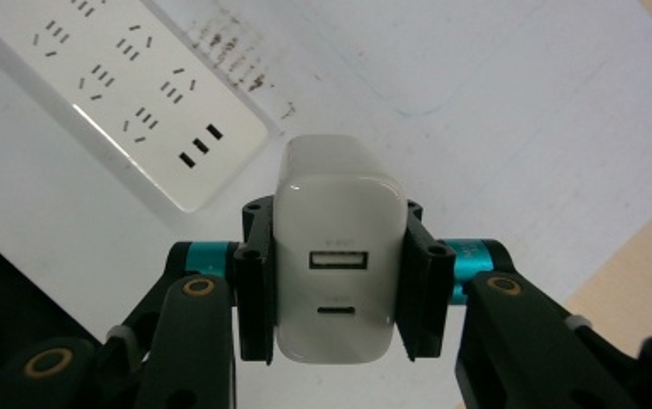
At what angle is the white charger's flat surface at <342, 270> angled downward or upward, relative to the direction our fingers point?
0°

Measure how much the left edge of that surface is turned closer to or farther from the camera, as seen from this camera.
Closer by 10°

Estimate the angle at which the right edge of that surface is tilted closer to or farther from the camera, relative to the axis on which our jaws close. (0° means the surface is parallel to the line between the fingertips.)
Farther by 1°

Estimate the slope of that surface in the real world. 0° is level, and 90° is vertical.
13°

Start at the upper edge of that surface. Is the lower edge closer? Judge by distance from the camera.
No

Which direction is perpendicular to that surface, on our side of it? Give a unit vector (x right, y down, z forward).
x=0.11, y=0.31, z=-0.95

